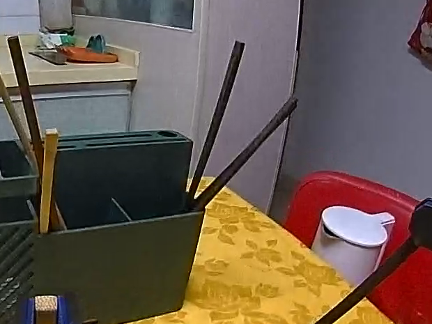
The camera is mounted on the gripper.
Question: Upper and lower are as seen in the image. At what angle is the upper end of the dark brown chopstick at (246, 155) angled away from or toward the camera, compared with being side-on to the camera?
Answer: 0 degrees.

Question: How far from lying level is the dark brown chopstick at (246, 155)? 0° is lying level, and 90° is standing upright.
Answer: 53 degrees.

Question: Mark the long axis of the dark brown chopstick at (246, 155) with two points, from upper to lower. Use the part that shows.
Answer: (296, 98) and (193, 209)

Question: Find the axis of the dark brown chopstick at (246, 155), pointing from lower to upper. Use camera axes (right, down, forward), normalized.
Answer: [0.70, -0.71, -0.05]

